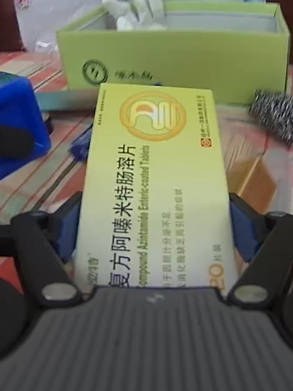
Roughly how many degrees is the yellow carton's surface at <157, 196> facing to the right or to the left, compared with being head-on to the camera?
Right by 3 degrees.
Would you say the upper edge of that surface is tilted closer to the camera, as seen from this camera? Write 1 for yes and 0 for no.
0
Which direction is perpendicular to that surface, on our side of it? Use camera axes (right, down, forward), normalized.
[0.03, -0.42, -0.91]
